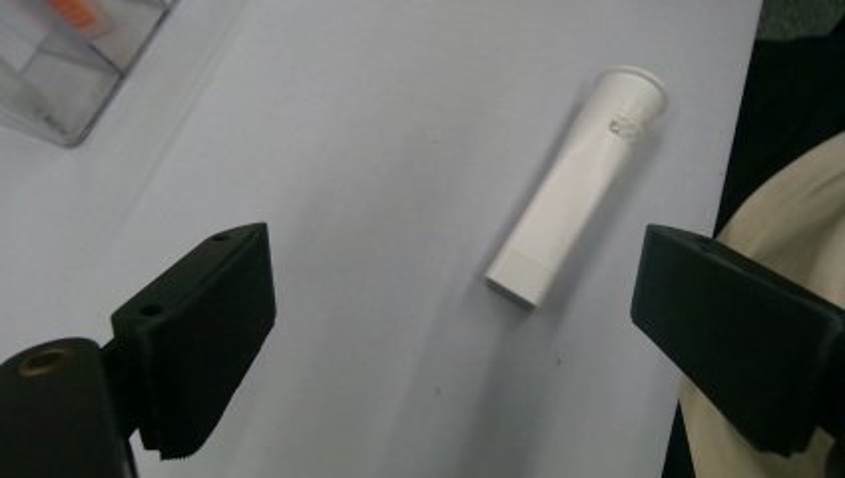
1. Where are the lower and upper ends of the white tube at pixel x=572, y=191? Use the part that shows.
x=508, y=295 and x=646, y=71
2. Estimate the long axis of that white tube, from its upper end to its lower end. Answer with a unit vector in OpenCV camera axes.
(-0.54, 0.84, -0.07)
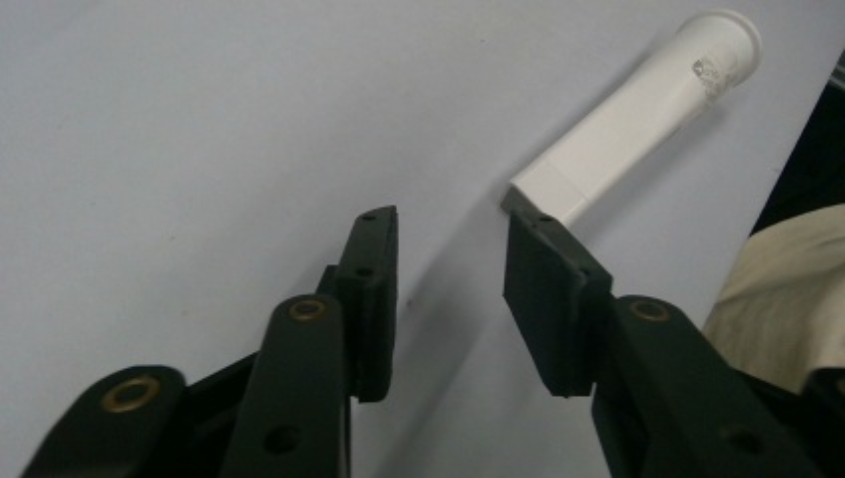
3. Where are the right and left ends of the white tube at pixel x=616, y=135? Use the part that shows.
x=749, y=21 and x=515, y=221
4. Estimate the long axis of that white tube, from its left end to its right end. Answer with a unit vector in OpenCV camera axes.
(0.76, -0.64, 0.10)
